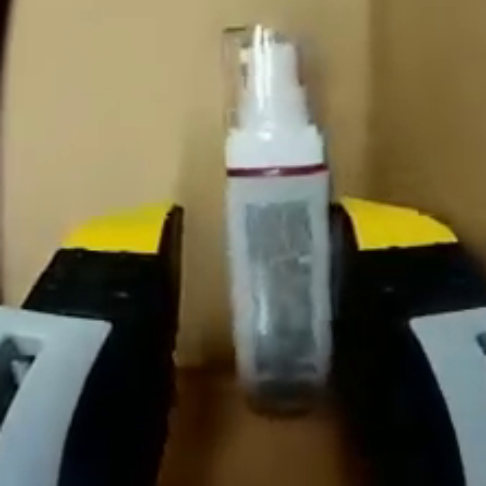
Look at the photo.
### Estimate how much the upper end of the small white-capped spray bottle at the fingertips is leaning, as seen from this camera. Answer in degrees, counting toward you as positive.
1

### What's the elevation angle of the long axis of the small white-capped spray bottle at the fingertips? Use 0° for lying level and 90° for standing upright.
14 degrees

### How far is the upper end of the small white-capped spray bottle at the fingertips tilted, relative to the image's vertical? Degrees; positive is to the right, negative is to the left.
-5

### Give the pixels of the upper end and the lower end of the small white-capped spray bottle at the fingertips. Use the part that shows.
(x=260, y=26) and (x=291, y=415)

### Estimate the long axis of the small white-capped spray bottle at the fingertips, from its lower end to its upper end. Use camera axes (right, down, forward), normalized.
x=-0.06, y=-1.00, z=-0.05

